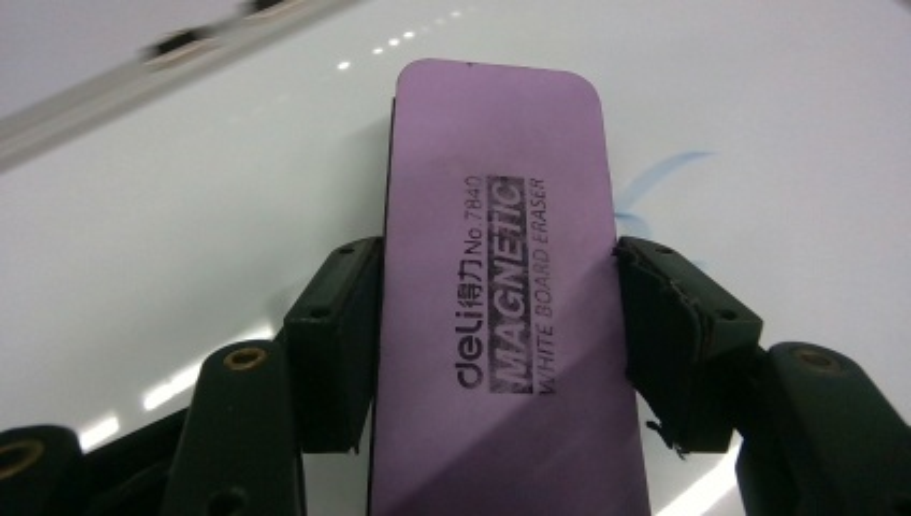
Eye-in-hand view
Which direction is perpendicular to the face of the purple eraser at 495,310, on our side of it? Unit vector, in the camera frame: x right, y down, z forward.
[0.11, -0.34, -0.93]

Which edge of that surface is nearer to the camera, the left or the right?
Left

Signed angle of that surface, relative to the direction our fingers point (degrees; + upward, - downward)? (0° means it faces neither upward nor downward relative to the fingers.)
37

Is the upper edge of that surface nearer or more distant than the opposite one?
More distant

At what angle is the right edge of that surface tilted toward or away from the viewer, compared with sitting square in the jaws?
Away by 6 degrees

